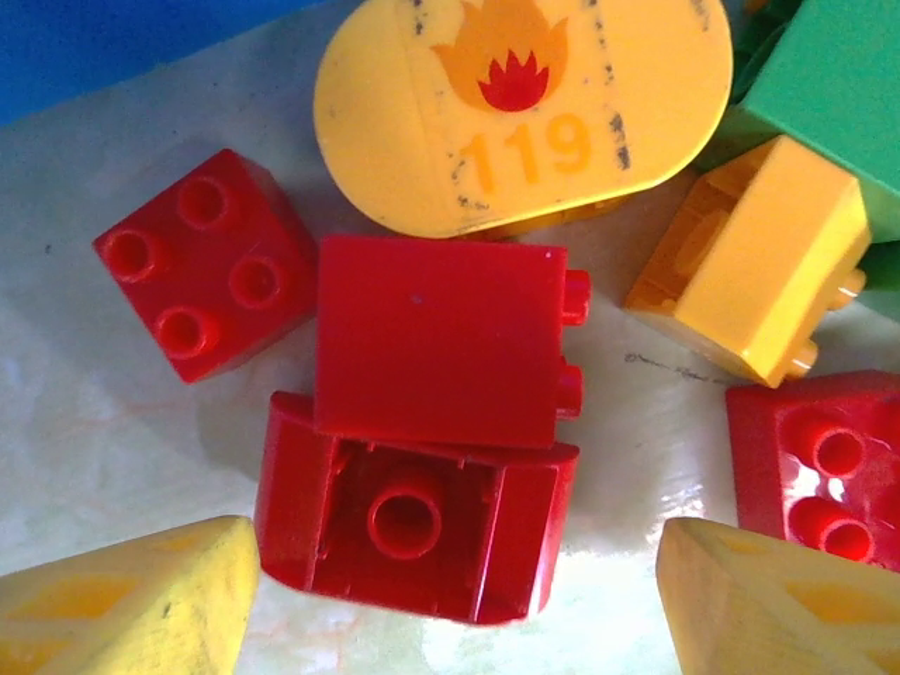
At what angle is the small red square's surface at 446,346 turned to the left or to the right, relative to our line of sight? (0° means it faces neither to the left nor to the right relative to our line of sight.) 3 deg left
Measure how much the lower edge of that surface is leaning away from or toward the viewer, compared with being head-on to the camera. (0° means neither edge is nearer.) 6 deg away
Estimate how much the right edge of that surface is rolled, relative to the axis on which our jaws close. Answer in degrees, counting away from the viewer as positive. -2
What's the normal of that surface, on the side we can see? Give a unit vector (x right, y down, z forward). x=-0.05, y=0.08, z=-1.00
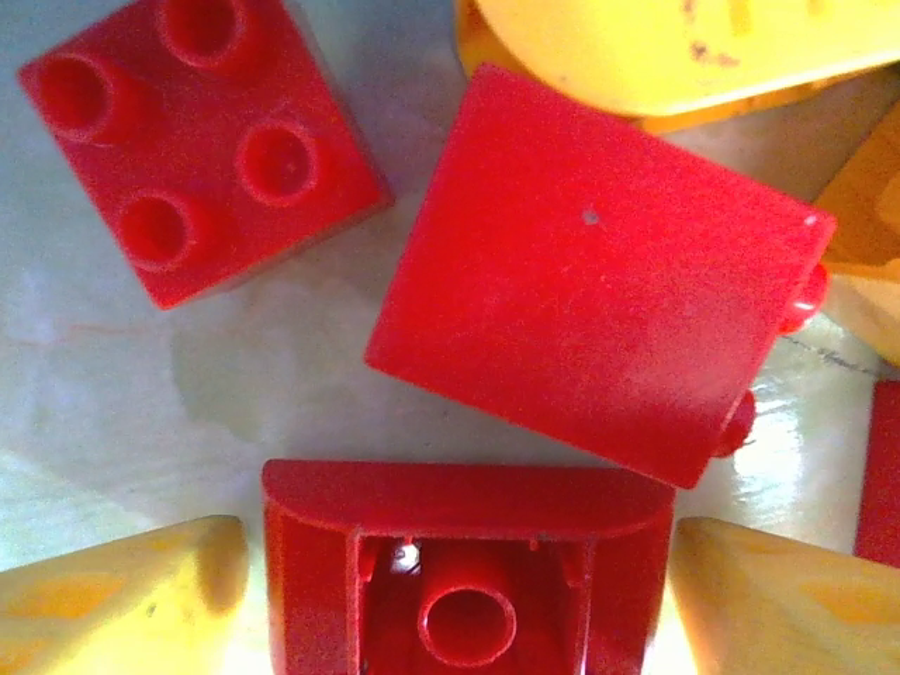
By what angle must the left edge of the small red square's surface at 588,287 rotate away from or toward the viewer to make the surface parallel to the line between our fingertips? 0 deg
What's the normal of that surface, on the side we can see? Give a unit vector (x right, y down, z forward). x=-0.02, y=0.20, z=-0.98
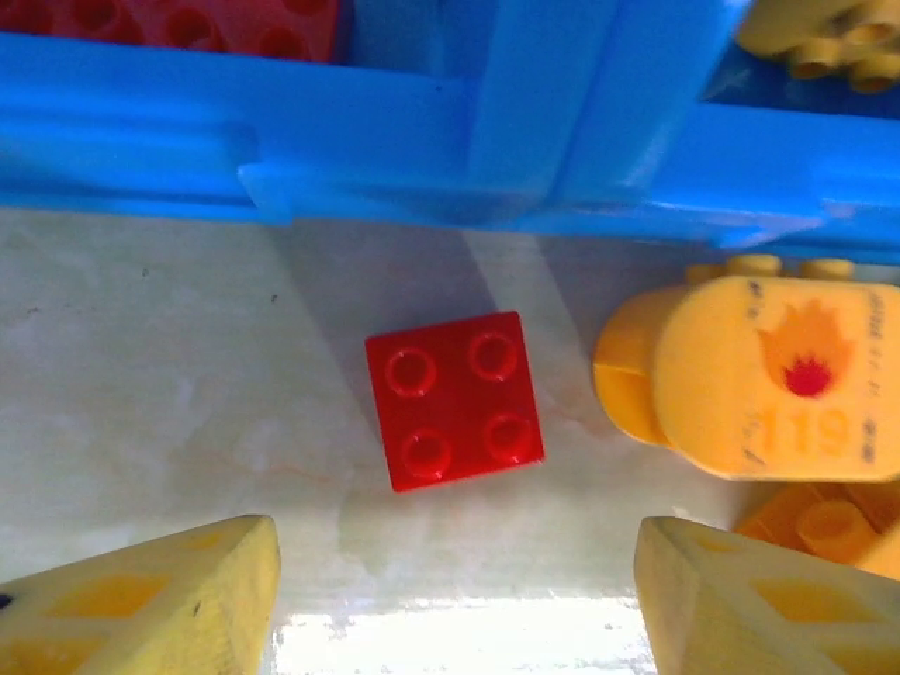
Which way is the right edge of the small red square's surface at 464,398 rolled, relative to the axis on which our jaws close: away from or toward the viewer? away
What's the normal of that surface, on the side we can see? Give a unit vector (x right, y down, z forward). x=0.13, y=-0.02, z=-0.99
